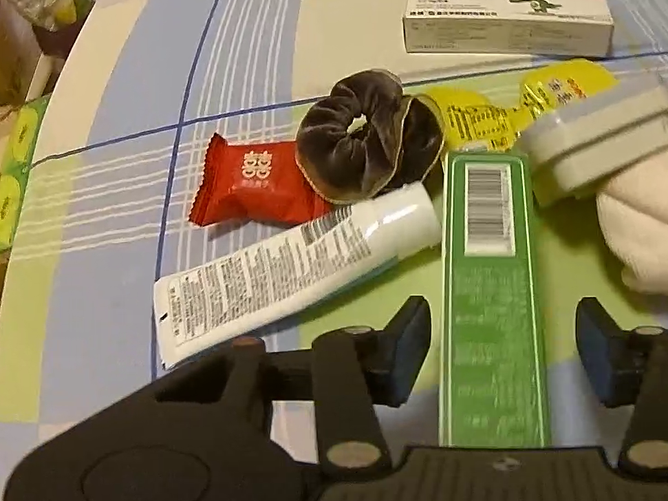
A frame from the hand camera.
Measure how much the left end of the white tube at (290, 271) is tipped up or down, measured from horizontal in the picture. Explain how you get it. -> Ends: left (150, 335); right (433, 207)
Result: down by 24°
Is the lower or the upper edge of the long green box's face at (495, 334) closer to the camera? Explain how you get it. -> Normal (right, down, forward): x=-0.27, y=-0.56, z=-0.78
Result: lower
